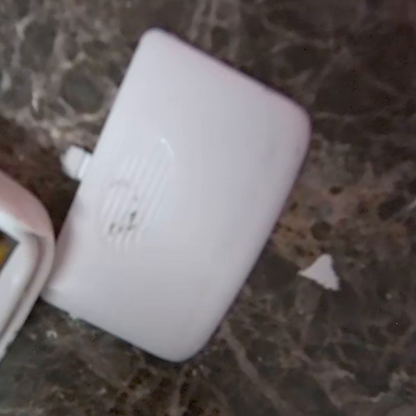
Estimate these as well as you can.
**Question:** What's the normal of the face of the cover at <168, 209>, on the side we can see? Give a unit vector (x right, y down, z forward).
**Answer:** [0.19, 0.11, -0.98]

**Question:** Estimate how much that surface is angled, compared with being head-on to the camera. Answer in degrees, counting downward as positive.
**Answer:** 7

